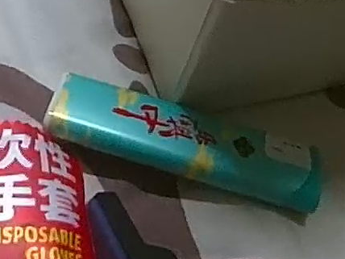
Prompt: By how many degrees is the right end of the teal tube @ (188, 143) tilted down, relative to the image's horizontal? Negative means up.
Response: 18

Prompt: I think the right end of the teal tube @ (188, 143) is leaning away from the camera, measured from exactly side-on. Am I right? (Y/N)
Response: Y

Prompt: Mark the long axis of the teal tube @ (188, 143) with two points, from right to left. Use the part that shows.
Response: (323, 188) and (50, 98)

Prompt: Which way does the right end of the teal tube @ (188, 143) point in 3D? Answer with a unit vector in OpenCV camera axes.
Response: (0.94, 0.31, 0.13)

